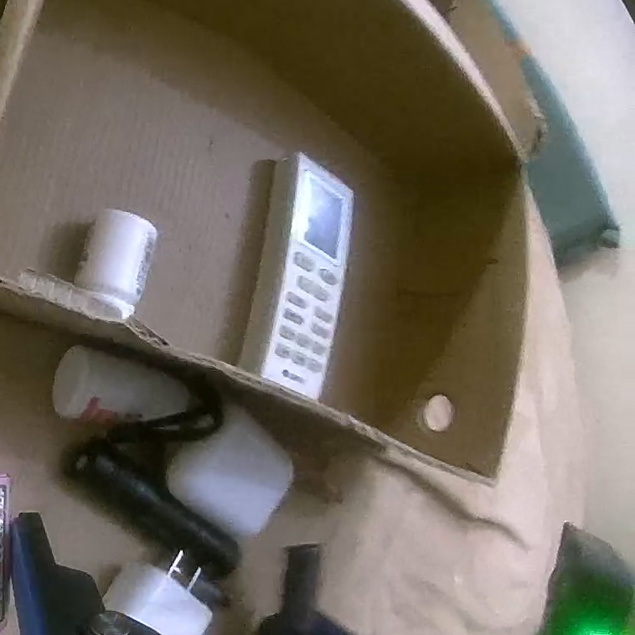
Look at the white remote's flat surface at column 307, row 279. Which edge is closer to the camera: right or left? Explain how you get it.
Normal (right, down, forward): x=0.73, y=0.02, z=-0.68
Result: left
